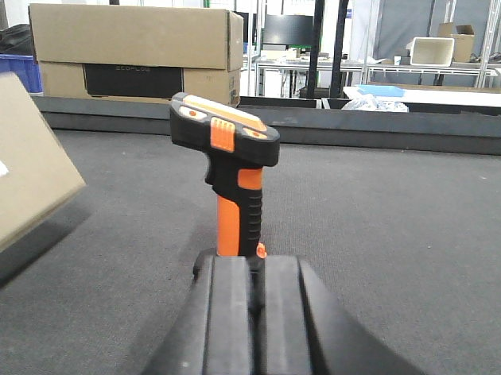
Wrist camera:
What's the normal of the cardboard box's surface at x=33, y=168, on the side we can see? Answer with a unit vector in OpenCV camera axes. [0.95, -0.21, -0.24]
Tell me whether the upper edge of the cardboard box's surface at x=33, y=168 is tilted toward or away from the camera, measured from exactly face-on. away from the camera
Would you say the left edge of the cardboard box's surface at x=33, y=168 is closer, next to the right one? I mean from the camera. yes
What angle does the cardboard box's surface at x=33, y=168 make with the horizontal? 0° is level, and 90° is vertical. 73°
